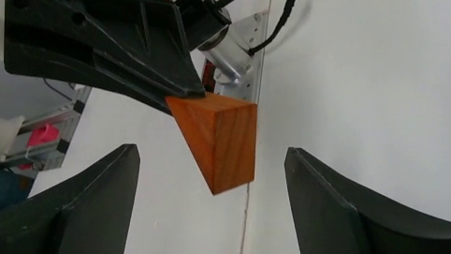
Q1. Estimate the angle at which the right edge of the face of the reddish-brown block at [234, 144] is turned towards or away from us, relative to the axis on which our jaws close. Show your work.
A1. Normal (right, down, forward): (0.59, 0.19, -0.78)
Line between the fingertips: (1.00, -0.01, 0.04)
Result: Away by 34 degrees.

